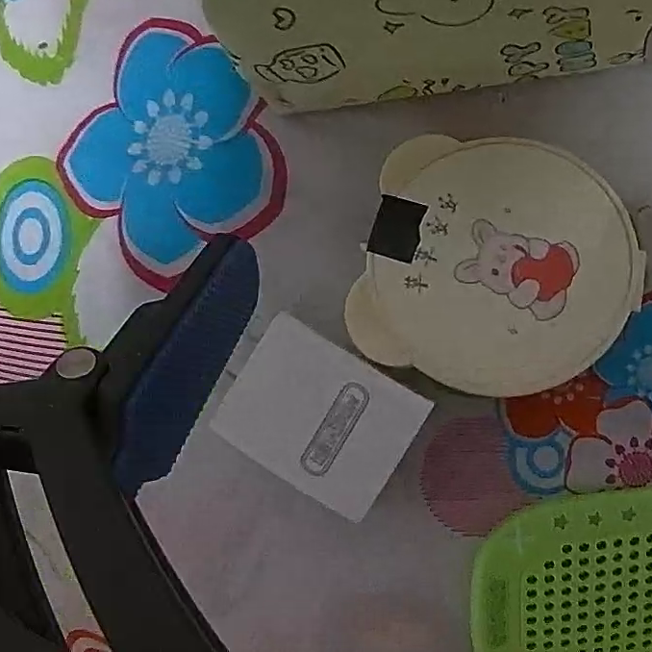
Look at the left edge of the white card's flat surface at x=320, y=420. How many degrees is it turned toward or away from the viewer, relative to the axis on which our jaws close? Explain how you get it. Normal (right, down, forward): (-0.21, -0.07, -0.98)
Line between the fingertips: (0.97, 0.06, -0.25)
Result: 2 deg toward.
